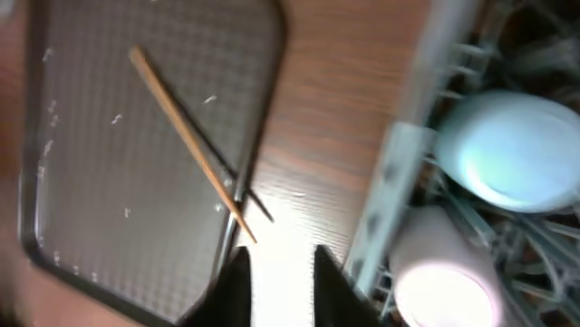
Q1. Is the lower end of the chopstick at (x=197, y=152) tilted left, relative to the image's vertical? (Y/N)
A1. N

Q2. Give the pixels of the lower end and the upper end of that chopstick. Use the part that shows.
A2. (x=254, y=243) and (x=132, y=48)

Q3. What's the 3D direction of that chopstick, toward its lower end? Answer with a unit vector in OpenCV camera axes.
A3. x=0.53, y=0.85, z=0.02

